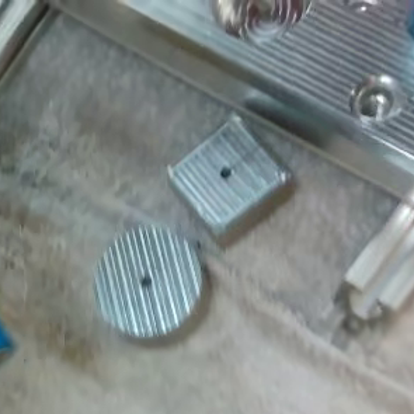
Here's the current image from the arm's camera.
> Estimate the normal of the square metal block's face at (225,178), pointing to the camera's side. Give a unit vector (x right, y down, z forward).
[-0.14, -0.34, -0.93]
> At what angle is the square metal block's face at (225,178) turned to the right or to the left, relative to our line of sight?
7 degrees to the left
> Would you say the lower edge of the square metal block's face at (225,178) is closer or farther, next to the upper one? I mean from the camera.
closer
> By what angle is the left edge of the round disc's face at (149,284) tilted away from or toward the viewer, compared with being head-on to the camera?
13 degrees away from the viewer
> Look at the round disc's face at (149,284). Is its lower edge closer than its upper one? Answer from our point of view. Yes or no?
yes
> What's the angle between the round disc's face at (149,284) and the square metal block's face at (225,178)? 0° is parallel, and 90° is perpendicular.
1 degree
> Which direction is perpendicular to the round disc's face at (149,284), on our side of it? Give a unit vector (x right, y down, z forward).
[-0.15, -0.34, -0.93]
